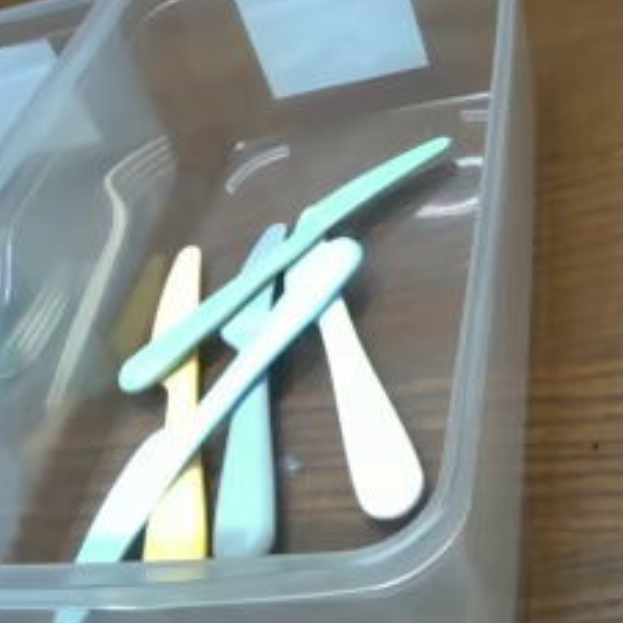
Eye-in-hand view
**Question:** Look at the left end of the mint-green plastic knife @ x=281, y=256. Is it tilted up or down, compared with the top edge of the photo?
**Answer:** Down

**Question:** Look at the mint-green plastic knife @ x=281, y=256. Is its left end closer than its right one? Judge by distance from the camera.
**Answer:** Yes

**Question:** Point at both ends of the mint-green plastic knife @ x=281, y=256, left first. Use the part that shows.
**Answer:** x=122, y=387 and x=439, y=127

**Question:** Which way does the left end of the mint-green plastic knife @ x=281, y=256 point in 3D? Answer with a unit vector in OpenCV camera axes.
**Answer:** [-0.74, 0.63, -0.25]

